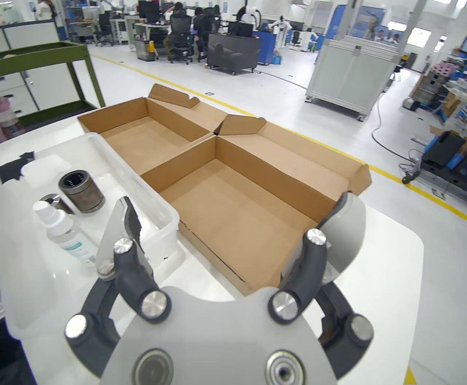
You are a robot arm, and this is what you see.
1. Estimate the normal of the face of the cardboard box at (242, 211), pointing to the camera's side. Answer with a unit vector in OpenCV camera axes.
(0.10, -0.65, -0.76)
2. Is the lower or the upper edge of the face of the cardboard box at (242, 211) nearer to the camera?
the lower edge
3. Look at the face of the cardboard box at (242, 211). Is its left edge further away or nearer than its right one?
nearer
